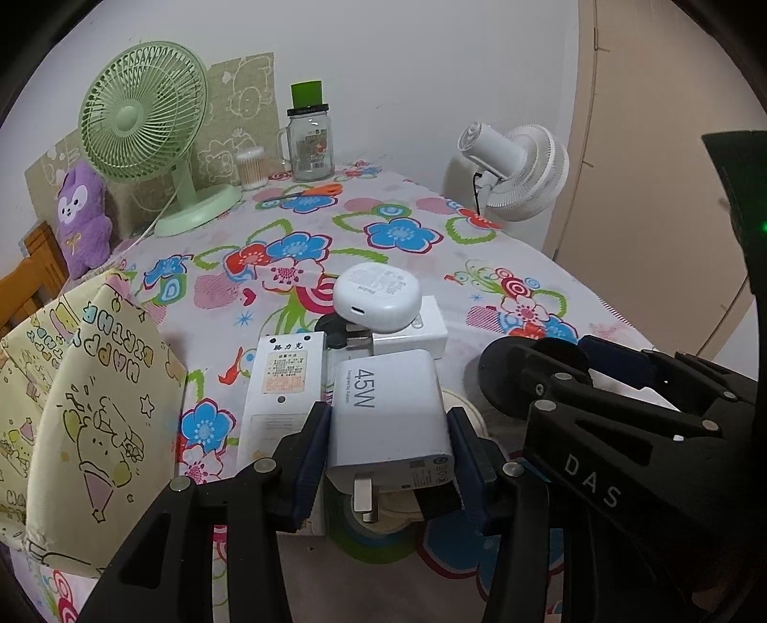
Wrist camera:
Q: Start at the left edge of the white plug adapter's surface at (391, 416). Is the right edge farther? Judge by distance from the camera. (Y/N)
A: N
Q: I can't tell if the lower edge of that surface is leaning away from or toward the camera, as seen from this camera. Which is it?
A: toward the camera
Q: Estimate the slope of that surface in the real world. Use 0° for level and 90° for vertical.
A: 11 degrees
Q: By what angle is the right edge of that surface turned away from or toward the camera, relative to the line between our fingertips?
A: toward the camera by 9 degrees
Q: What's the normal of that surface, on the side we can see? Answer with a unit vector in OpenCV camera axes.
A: [-0.16, -0.81, -0.56]
